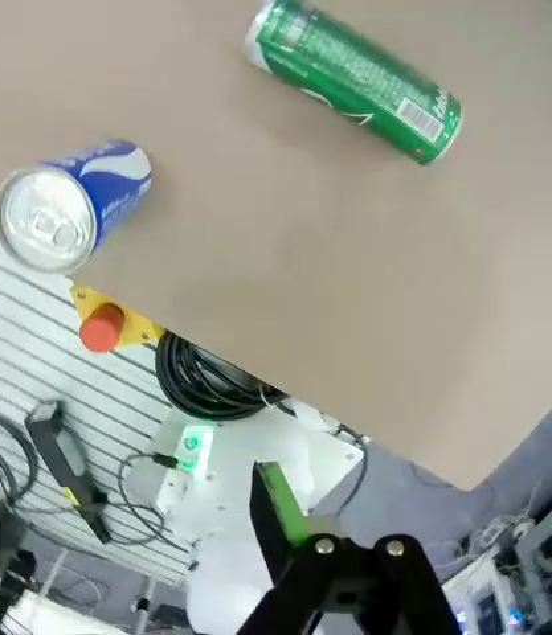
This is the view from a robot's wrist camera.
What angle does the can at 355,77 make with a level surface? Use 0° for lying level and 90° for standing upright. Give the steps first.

Ends: right 453,142; left 252,23
Axis, left to right (right, down, forward): (0.86, 0.44, 0.26)
Up: (0.04, 0.45, -0.89)
Result: 0°

